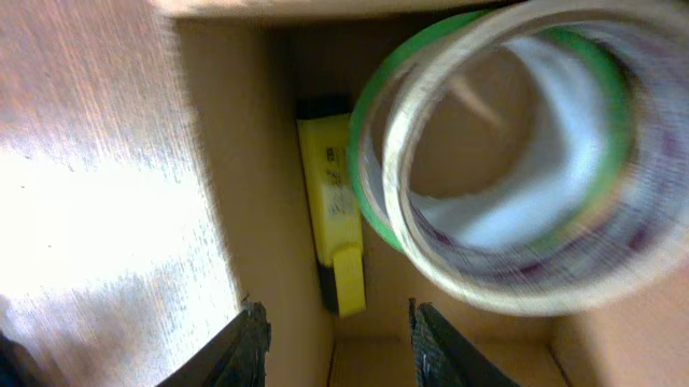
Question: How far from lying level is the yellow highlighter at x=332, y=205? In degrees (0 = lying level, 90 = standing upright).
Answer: 1 degree

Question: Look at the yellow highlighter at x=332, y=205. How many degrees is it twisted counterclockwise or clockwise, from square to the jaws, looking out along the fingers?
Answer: 6 degrees counterclockwise

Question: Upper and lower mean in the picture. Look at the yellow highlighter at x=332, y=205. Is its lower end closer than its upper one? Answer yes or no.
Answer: no

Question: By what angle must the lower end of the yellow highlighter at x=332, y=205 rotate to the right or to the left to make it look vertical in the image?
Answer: turn it 7 degrees to the left

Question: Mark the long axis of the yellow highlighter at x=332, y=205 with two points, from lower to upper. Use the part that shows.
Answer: x=346, y=316 and x=318, y=97

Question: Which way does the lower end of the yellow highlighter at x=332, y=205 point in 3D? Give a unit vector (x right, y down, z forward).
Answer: (0.10, 0.92, 0.38)

